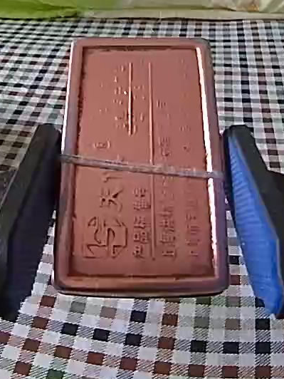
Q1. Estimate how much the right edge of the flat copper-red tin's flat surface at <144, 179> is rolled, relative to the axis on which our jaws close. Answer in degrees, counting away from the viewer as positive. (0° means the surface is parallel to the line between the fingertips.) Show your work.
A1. Normal (right, down, forward): (-0.01, -0.27, -0.96)
Line between the fingertips: (1.00, 0.00, 0.01)
Result: -1

